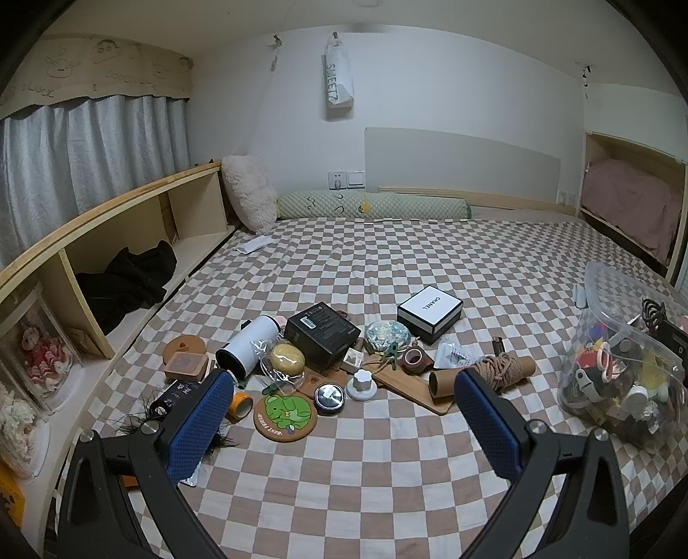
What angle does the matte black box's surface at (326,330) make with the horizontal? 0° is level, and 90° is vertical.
22°
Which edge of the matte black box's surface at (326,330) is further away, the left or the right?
right
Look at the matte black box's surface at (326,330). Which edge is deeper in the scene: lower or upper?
upper
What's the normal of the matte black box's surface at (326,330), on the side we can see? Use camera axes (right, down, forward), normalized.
(0.35, -0.82, -0.46)
